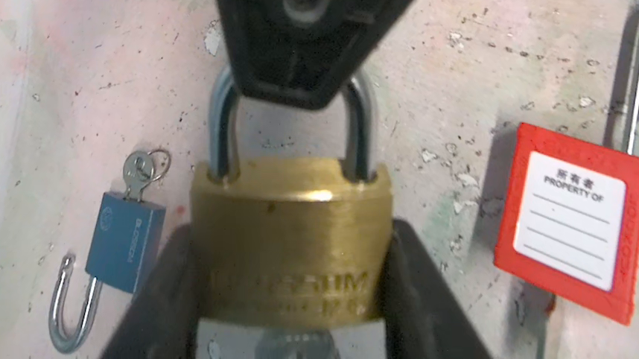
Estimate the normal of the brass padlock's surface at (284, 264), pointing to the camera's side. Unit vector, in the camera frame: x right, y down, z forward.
[0.01, 0.59, -0.81]
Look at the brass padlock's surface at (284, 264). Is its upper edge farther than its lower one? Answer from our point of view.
nope
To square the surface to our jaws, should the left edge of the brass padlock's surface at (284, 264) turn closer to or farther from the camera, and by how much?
turn it 3° closer to the camera
